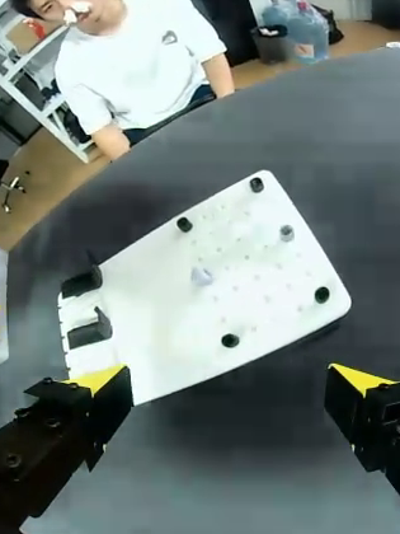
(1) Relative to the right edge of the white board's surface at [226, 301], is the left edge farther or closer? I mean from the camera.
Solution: farther
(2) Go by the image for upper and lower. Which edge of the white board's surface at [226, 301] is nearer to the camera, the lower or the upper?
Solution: lower
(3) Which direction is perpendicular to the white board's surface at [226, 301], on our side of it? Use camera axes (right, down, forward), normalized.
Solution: [-0.40, -0.34, -0.85]
